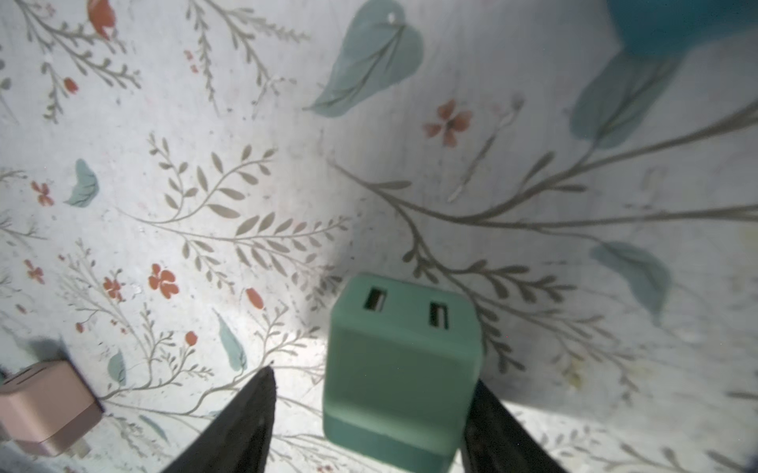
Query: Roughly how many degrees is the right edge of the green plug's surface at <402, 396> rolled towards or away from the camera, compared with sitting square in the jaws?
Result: towards the camera by 13°
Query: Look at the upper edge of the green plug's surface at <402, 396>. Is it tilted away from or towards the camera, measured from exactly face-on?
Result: towards the camera
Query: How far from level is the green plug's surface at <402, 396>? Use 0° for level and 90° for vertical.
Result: 6°
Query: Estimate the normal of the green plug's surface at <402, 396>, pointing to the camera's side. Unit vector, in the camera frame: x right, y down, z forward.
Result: [-0.17, 0.27, -0.95]
